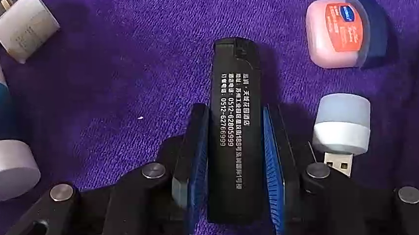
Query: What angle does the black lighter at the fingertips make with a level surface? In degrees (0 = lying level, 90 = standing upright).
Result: 1 degree
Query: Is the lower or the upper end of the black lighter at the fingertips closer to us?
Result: the lower end
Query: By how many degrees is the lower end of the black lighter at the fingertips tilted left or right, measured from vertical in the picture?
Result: right by 1 degree
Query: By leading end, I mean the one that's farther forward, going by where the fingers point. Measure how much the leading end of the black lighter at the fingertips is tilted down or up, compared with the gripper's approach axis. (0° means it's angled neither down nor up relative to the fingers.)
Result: up by 45 degrees
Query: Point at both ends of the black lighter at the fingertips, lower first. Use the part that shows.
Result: (x=237, y=225) and (x=234, y=37)
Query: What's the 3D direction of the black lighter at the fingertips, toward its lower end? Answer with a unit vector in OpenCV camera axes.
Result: (-0.02, 0.97, -0.25)
